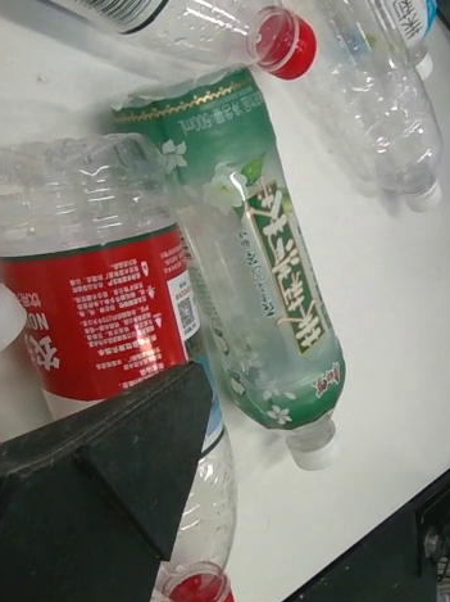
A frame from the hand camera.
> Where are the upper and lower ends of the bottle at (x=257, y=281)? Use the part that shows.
(x=202, y=76) and (x=310, y=472)
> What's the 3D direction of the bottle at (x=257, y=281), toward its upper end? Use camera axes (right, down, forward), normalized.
(-0.26, -0.89, -0.37)
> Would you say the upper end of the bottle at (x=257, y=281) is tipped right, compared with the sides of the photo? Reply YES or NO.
NO
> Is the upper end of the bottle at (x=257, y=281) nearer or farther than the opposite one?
nearer
